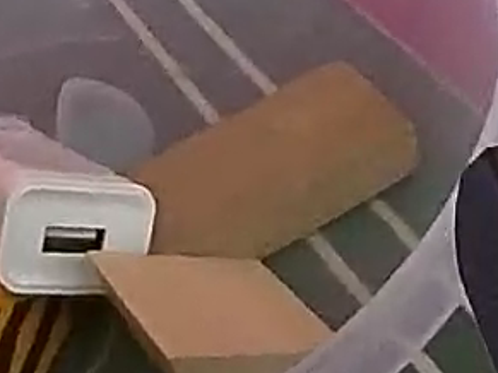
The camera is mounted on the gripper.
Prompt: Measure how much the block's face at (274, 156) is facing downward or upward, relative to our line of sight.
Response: up by 40 deg

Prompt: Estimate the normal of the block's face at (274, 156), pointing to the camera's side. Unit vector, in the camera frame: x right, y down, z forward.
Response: (-0.15, -0.62, -0.77)

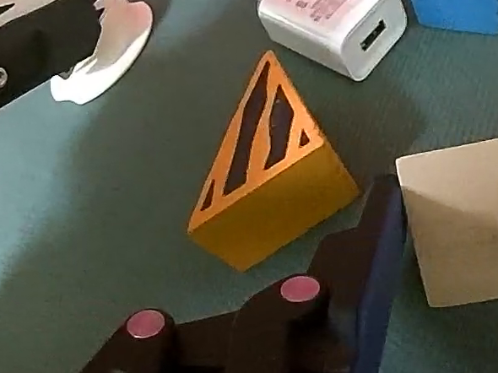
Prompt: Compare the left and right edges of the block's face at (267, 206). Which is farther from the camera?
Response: right

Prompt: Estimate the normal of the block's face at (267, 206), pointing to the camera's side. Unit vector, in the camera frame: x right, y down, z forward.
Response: (0.32, 0.70, -0.64)

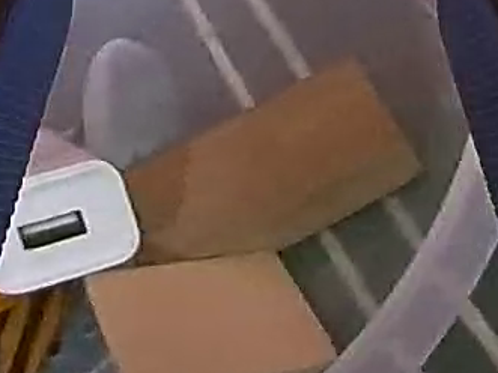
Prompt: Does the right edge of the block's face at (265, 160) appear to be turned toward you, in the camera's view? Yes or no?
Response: yes

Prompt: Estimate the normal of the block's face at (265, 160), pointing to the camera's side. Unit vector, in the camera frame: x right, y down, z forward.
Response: (-0.32, -0.36, -0.88)

